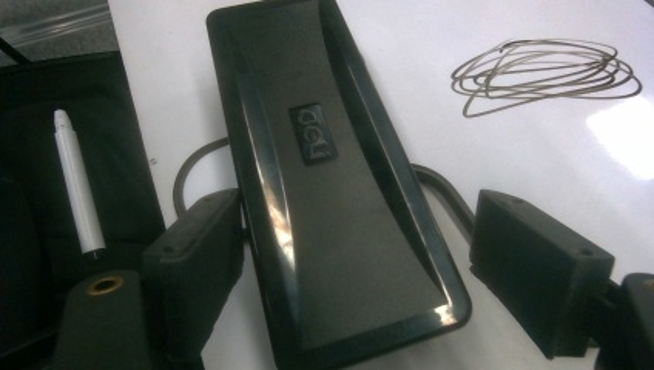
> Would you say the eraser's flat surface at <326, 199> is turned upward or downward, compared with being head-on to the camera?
upward
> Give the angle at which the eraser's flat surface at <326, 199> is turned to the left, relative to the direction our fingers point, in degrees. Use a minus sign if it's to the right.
0
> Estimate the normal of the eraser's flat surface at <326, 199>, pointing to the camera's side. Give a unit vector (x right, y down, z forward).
x=0.01, y=-0.41, z=-0.91
